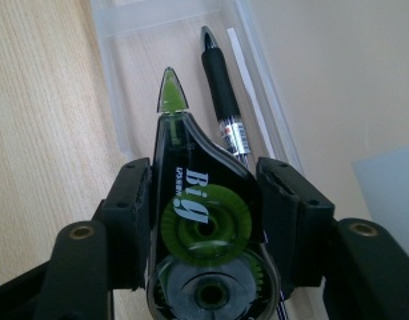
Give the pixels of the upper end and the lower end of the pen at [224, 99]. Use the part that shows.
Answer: [203, 26] and [243, 167]
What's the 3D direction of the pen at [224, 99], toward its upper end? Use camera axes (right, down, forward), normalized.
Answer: x=-0.23, y=-0.95, z=0.23
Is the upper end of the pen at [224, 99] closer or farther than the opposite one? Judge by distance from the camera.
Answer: Farther
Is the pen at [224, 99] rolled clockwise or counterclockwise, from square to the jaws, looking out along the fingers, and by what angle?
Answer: Counterclockwise by 15 deg
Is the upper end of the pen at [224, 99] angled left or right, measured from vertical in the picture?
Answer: Left
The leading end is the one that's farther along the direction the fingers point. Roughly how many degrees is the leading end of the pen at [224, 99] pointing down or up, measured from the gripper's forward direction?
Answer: Up by 57 deg
